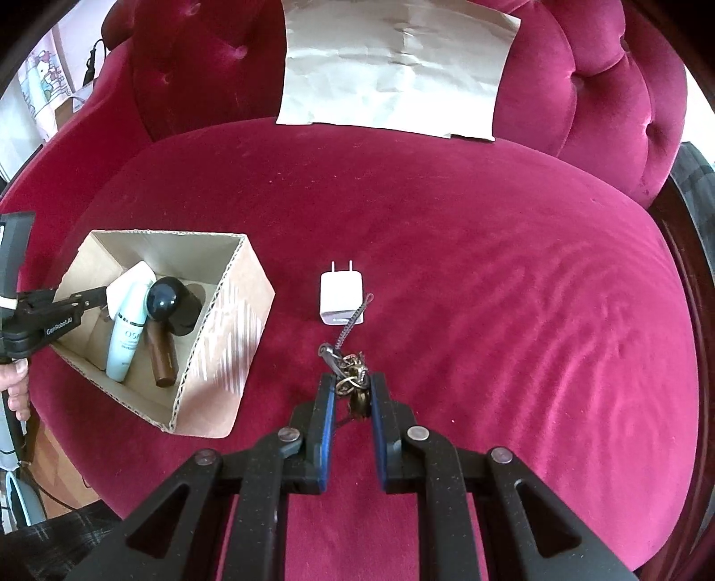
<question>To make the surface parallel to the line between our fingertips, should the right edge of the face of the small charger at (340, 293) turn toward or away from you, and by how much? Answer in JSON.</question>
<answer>{"turn": "away", "degrees": 4}</answer>
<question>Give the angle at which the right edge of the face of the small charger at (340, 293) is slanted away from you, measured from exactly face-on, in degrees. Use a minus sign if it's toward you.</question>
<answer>-6</answer>
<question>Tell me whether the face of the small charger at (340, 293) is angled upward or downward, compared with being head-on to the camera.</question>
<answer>up</answer>
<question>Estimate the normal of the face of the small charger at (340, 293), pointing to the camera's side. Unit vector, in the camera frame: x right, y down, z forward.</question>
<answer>x=-0.05, y=-0.40, z=-0.91</answer>
